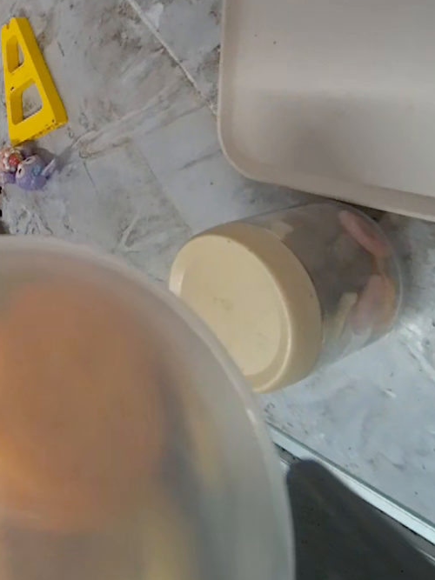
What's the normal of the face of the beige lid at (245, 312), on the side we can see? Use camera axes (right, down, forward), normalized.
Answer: [-0.62, 0.27, -0.73]
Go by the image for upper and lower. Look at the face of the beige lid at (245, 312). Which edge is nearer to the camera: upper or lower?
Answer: upper
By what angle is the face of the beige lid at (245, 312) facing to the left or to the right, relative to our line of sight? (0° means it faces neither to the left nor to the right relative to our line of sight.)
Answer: left by 38°
